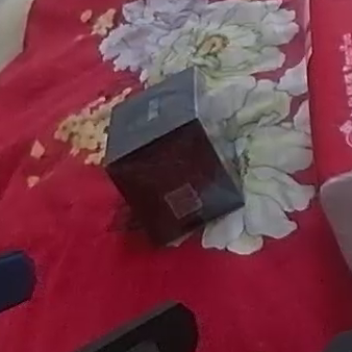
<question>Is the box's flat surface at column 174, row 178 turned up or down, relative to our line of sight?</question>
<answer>down</answer>
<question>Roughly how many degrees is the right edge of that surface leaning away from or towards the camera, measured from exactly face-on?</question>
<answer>1° away from the camera</answer>
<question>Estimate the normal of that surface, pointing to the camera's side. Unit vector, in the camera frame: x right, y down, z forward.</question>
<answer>x=0.01, y=0.54, z=-0.84</answer>
